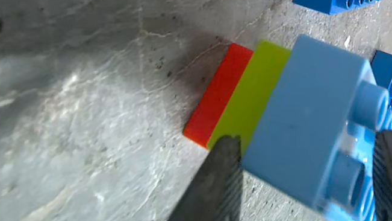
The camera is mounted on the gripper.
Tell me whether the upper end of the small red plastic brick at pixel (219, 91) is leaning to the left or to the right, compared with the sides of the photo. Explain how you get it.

Ends: upper (243, 45); lower (194, 141)
Result: right

